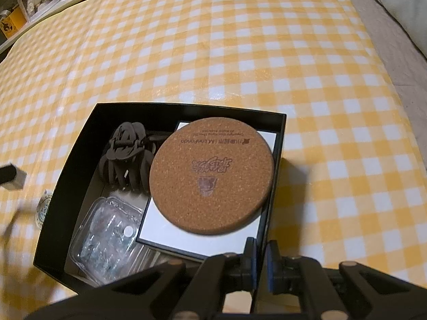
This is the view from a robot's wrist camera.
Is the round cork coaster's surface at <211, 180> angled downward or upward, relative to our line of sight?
up

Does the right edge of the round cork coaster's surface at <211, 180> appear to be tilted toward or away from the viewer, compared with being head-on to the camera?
toward

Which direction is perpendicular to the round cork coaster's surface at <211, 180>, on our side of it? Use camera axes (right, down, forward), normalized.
x=-0.21, y=-0.48, z=-0.85

